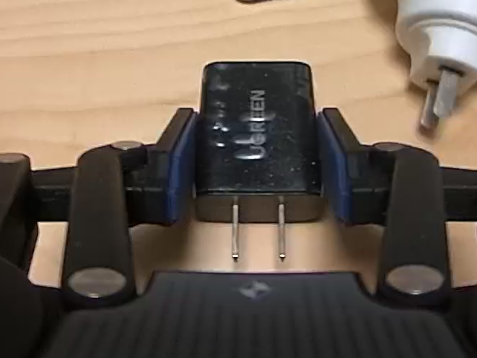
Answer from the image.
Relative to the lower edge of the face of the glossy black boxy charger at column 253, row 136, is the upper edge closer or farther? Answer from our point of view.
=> Farther
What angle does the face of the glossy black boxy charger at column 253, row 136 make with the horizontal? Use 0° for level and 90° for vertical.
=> 3 degrees
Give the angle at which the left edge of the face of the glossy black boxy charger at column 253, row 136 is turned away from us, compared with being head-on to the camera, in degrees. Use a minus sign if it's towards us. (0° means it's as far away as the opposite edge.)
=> 1
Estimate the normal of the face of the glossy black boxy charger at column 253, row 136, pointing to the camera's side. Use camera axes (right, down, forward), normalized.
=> x=-0.04, y=-0.39, z=-0.92
